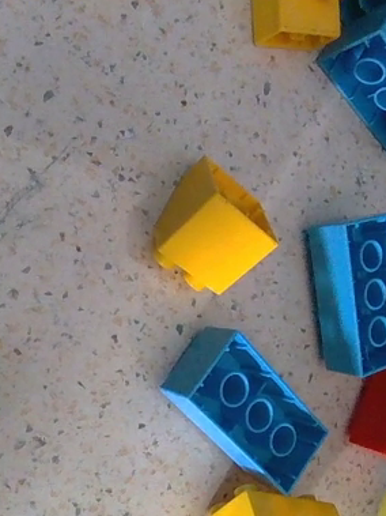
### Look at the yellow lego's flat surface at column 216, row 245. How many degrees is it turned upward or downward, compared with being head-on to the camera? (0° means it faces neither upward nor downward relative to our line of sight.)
31 degrees downward

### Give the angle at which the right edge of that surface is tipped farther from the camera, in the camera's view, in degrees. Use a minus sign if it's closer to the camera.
8

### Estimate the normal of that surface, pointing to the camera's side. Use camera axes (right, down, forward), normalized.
x=0.09, y=0.53, z=-0.84

